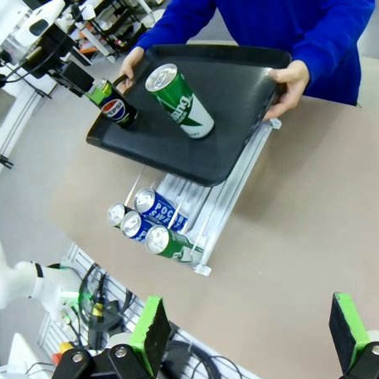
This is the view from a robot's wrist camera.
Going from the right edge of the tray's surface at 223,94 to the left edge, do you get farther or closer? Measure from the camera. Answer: farther
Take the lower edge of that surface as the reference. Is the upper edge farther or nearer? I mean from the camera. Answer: farther
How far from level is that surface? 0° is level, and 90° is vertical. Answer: 2 deg
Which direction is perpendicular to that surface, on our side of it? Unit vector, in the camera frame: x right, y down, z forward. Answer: x=-0.48, y=-0.38, z=-0.79
